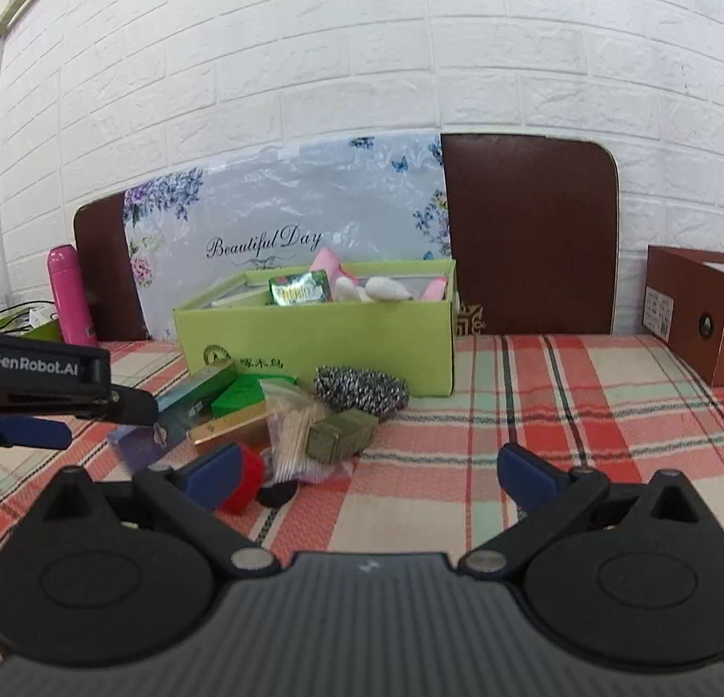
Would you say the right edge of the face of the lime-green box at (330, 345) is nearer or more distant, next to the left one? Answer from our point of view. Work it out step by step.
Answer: Normal (right, down, forward): x=-0.24, y=0.44, z=-0.87
Result: Nearer.
